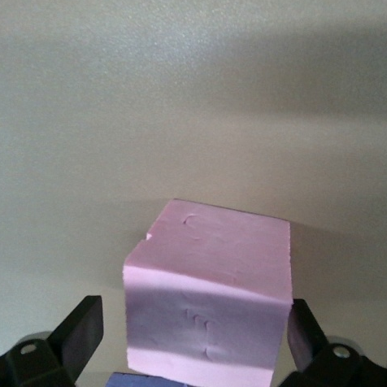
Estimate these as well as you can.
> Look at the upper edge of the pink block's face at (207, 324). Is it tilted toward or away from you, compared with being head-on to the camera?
Toward.
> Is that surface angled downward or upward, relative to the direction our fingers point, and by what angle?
Down by 18°.
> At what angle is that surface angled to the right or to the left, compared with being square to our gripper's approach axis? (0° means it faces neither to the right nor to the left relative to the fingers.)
Left by 11°.
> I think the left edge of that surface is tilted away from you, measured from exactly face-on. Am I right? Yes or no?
Yes.
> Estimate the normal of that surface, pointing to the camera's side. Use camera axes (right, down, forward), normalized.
x=-0.25, y=0.39, z=-0.89
